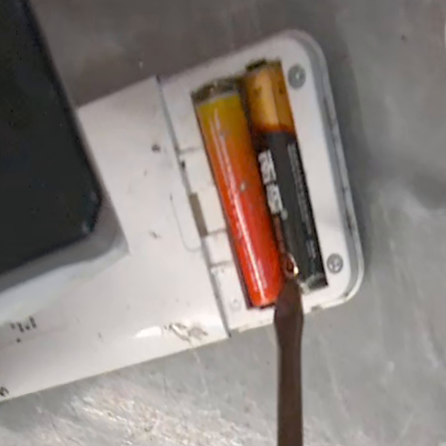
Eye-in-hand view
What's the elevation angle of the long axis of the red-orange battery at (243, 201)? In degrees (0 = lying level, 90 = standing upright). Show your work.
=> Ends: lower (270, 306); upper (212, 82)
Axis, upper to lower (right, down, forward): (0.28, 0.96, -0.06)
Up: (-0.23, 0.05, -0.97)
Result: 2 degrees
